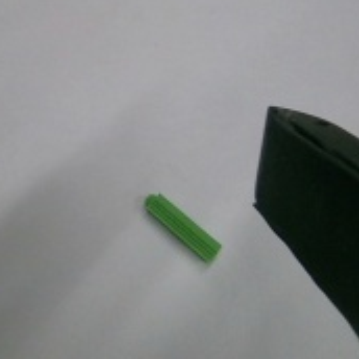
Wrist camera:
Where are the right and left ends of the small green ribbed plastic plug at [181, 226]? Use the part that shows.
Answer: [215, 256] and [149, 197]
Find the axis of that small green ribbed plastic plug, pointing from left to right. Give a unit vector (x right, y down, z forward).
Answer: (0.76, 0.65, -0.01)
